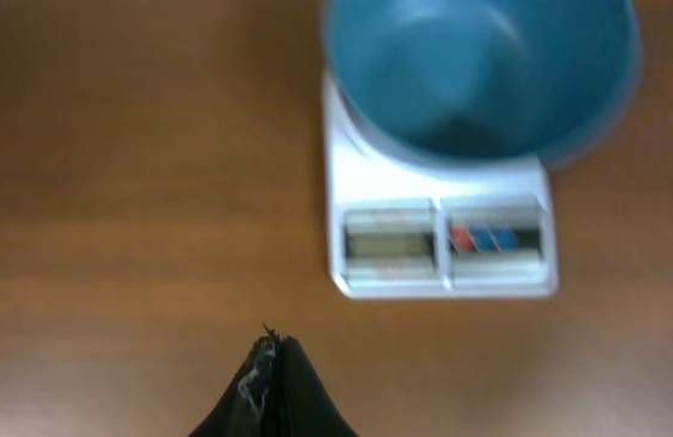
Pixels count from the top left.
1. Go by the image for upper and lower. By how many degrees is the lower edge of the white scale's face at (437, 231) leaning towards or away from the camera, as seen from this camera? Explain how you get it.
Normal (right, down, forward): [0.06, -0.10, -0.99]
Result: 4 deg towards the camera
